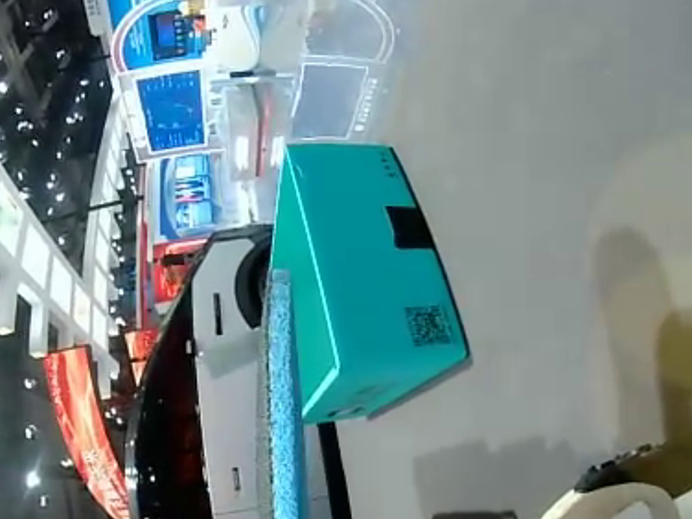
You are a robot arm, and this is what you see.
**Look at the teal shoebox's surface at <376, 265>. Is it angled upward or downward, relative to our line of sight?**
up

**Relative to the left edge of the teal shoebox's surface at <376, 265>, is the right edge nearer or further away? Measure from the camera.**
further away

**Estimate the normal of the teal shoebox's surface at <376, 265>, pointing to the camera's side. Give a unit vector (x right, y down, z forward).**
x=0.24, y=-0.53, z=-0.81

